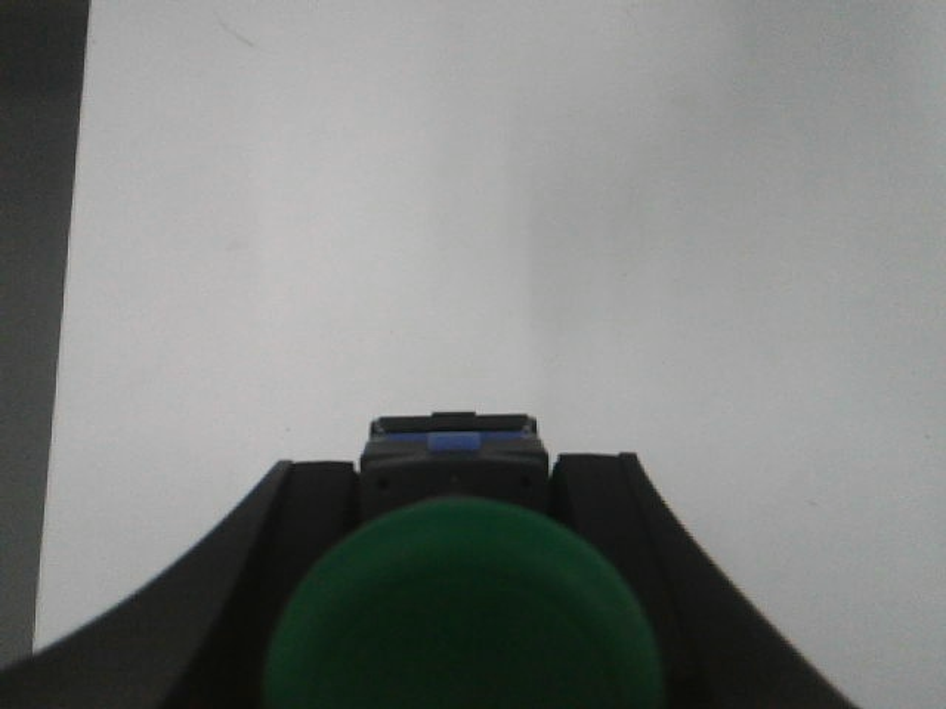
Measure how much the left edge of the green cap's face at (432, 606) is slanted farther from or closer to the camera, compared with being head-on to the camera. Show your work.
Normal (right, down, forward): [-0.02, -0.56, -0.83]
Result: 4° farther

